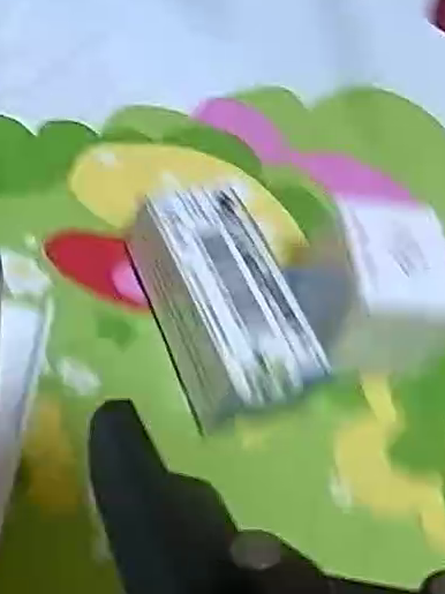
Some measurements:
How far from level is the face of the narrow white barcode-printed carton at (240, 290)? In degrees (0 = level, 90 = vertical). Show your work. Normal (right, down, forward): x=0.30, y=-0.58, z=-0.76
Up: x=0.30, y=-0.55, z=-0.78
Result: 2°
